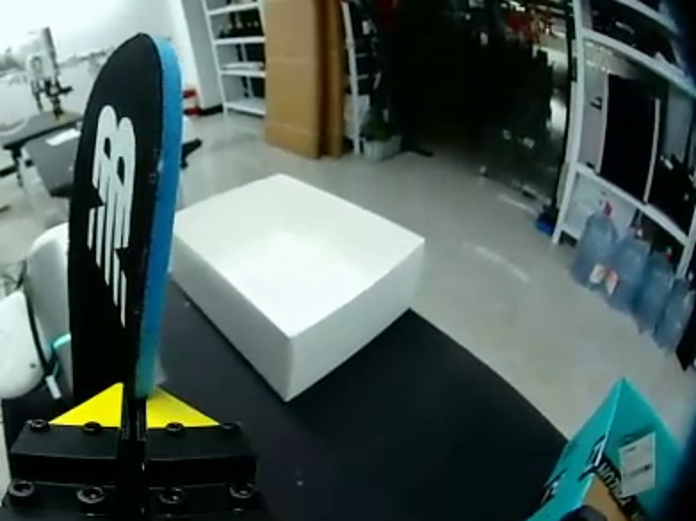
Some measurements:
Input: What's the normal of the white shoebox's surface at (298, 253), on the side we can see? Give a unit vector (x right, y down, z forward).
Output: x=0.09, y=-0.81, z=-0.58
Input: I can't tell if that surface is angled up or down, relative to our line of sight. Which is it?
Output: Up.
